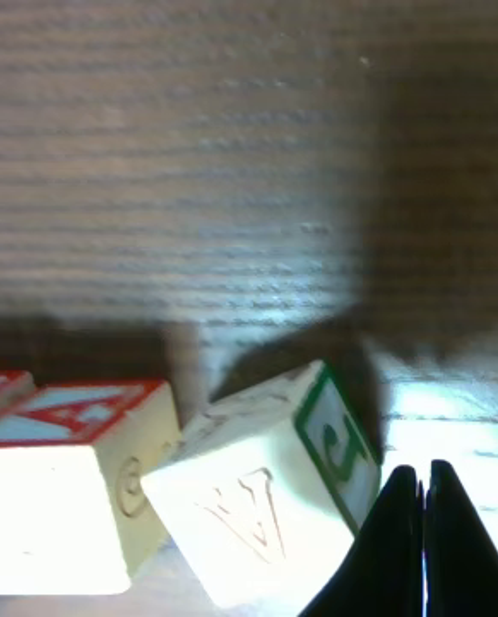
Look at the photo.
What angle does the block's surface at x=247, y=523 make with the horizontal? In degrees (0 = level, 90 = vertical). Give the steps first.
Normal (right, down, forward): x=-0.33, y=0.28, z=-0.90
Up: x=-0.32, y=0.27, z=-0.91
Result: 1 deg
